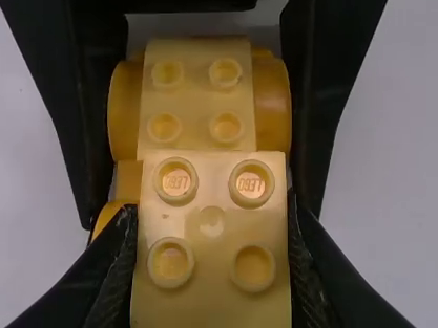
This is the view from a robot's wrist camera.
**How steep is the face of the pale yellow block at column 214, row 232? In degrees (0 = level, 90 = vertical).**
7 deg.

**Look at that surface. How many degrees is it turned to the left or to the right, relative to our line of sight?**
3 deg to the left.

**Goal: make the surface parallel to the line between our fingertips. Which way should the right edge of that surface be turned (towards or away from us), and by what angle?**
Turn it 5 deg away from us.

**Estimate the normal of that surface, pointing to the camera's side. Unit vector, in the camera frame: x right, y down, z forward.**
(-0.05, -0.19, -0.98)

